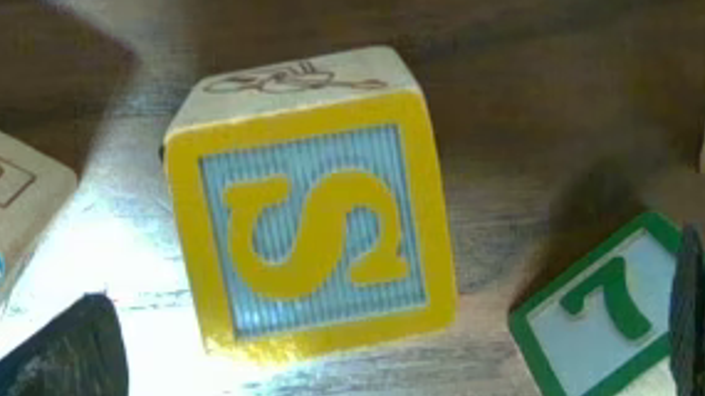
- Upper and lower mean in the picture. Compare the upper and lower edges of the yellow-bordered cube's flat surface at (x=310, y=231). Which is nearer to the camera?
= Upper.
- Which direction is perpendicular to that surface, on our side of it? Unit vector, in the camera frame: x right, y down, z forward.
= x=0.05, y=0.33, z=-0.94
